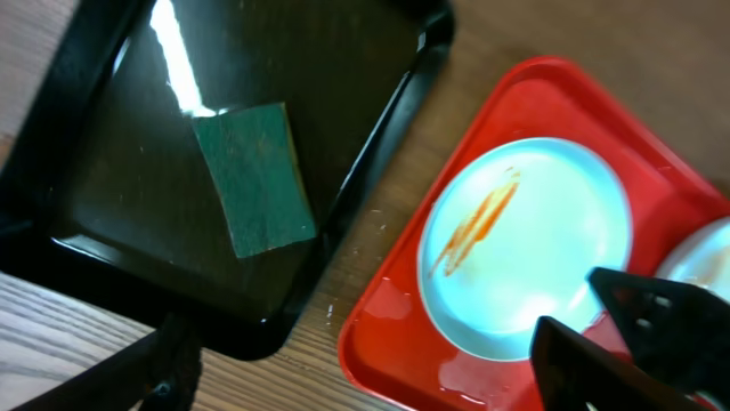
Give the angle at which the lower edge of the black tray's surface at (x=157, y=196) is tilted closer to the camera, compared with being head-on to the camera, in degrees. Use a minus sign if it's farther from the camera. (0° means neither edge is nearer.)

-10

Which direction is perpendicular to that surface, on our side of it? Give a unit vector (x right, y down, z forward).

(0.19, 0.19, -0.96)

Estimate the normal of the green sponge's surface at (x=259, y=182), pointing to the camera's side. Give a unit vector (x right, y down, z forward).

(0.13, 0.23, -0.97)

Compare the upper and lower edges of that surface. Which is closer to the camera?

The upper edge.

